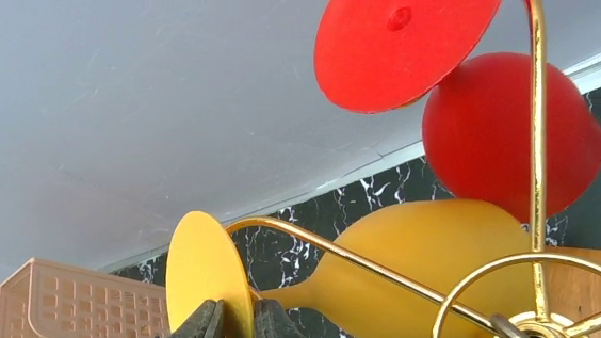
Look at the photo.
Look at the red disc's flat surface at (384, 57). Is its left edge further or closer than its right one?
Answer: Further.
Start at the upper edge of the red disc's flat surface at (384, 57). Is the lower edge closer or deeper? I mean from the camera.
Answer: Closer.
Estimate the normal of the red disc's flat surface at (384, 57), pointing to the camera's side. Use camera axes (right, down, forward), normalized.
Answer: (-0.66, -0.36, -0.66)
